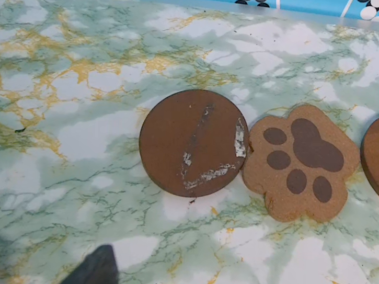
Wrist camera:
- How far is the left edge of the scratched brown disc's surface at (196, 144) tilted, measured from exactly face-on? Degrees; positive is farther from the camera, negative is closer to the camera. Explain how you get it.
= Normal (right, down, forward): x=-0.05, y=-0.48, z=-0.87
Result: 3
